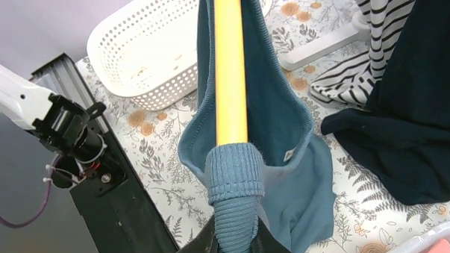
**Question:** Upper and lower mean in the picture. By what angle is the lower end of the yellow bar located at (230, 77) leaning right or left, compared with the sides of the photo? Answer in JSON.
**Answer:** {"direction": "right", "degrees": 1}

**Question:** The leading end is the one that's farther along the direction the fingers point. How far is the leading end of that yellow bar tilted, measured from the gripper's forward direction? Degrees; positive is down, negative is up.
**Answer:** -28

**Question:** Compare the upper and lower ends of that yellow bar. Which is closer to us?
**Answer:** the lower end

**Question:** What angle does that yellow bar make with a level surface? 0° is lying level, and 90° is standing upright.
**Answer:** 10°

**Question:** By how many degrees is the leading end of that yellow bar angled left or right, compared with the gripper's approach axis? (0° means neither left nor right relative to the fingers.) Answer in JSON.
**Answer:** {"direction": "left", "degrees": 1}

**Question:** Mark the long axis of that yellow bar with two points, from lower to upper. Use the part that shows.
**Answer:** (231, 144) and (229, 0)

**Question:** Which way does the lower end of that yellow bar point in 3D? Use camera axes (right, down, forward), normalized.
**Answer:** [0.00, 0.92, -0.38]

